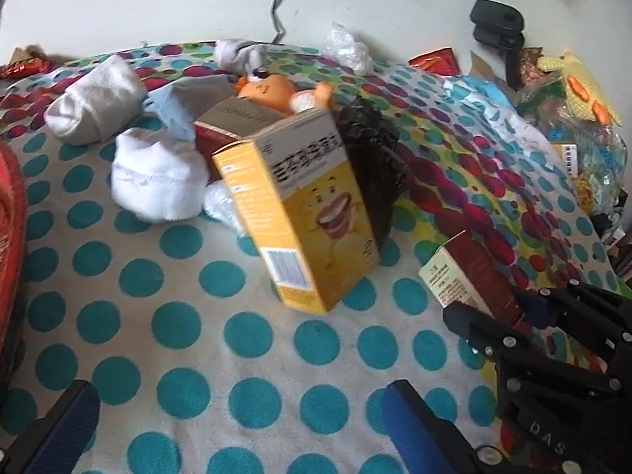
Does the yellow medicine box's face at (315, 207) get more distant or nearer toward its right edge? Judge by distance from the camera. more distant
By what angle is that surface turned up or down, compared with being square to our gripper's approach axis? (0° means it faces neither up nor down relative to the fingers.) up by 7 degrees
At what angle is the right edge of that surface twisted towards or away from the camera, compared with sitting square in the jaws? away by 32 degrees
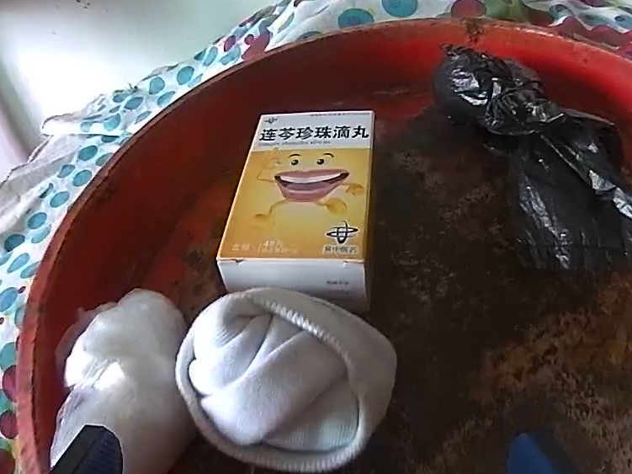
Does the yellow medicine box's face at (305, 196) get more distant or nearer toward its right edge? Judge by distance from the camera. nearer
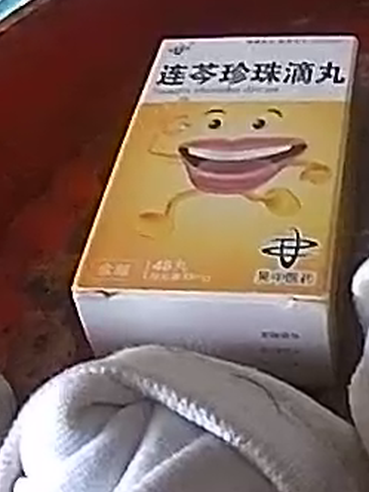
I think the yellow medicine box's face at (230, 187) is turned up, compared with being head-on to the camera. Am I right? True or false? true
